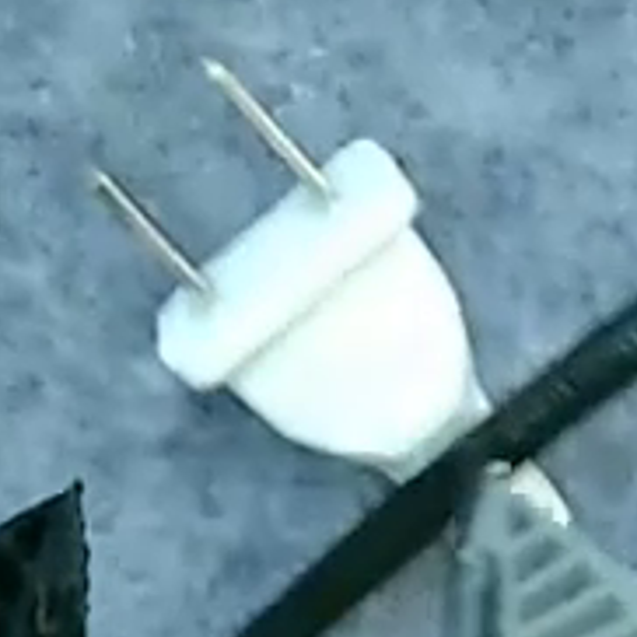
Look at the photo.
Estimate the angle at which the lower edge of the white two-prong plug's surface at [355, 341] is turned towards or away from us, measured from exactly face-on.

14 degrees away from us

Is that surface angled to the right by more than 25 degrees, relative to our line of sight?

Nope

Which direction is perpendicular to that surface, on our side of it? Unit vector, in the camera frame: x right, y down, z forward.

x=0.20, y=0.22, z=-0.95

